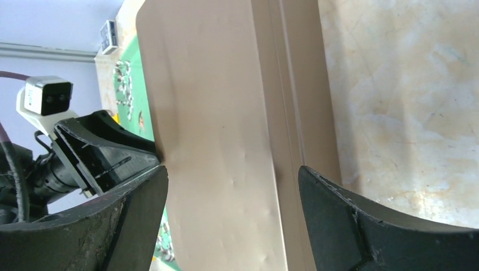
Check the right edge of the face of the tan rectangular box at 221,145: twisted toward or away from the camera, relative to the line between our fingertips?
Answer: toward the camera
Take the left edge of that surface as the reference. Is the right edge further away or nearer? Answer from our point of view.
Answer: nearer
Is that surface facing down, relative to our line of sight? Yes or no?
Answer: yes
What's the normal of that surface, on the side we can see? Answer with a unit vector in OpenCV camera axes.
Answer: (-0.75, 0.13, -0.65)
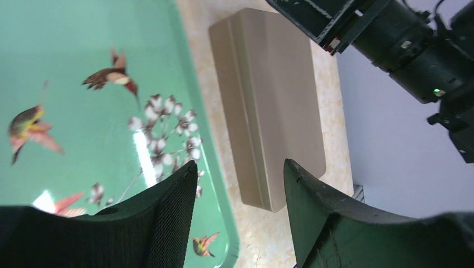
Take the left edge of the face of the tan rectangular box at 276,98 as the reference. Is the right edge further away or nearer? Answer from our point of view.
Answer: further away
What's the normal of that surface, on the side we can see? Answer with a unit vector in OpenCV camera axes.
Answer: (0.69, -0.01, -0.73)
